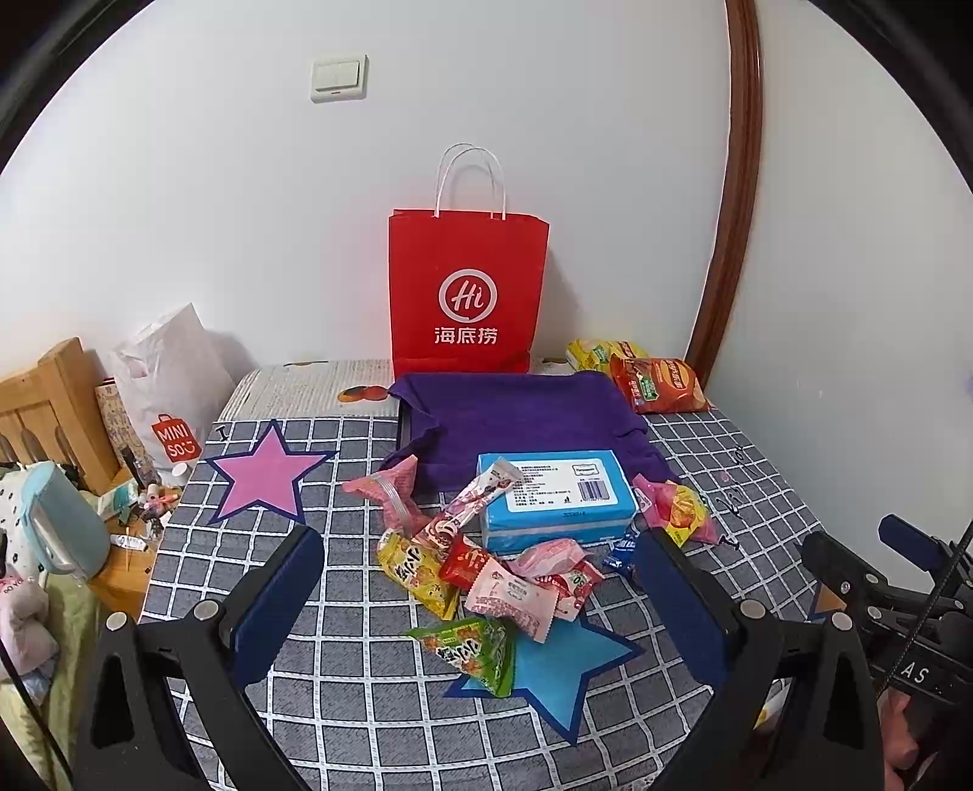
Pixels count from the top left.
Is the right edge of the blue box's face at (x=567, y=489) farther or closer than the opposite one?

farther

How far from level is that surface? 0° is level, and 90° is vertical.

5 deg

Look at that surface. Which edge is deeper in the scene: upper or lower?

upper

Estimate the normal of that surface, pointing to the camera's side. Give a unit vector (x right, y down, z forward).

x=0.09, y=-0.80, z=-0.60

